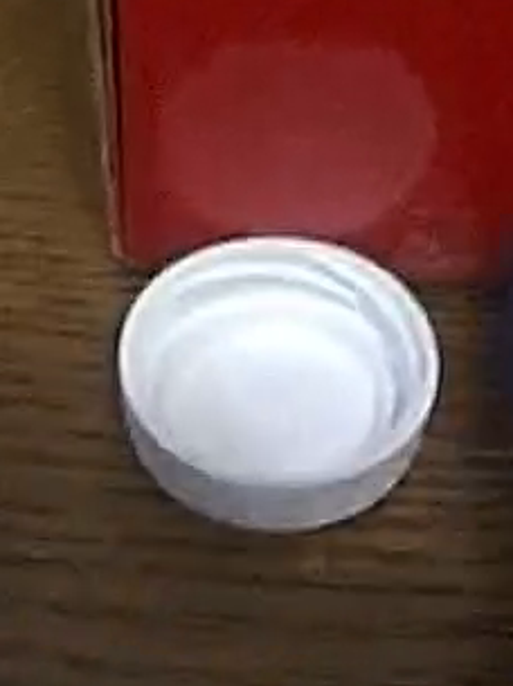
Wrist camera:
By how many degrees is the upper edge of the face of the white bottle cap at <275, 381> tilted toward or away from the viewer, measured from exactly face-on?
away by 34°
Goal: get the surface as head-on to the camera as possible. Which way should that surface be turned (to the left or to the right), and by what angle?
turn it left by 2°
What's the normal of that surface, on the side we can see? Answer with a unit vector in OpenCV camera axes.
x=0.02, y=-0.58, z=-0.81
